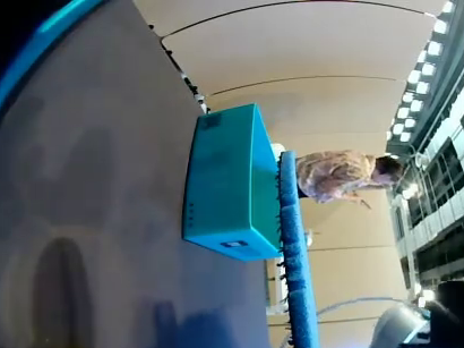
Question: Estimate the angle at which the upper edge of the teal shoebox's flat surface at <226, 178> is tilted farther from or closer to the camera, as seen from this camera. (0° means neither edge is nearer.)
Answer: Farther from the camera by 28°

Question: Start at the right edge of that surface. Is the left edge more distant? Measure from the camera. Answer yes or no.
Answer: Yes

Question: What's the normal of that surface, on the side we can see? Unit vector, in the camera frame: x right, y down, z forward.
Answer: [-0.37, -0.44, -0.82]

